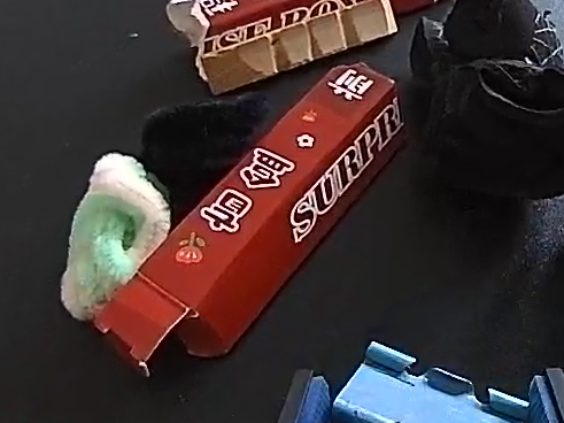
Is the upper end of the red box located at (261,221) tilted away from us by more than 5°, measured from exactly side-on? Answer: Yes.
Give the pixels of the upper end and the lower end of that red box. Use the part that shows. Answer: (391,79) and (136,367)
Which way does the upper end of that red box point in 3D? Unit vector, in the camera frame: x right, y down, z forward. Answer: [0.60, -0.68, 0.42]
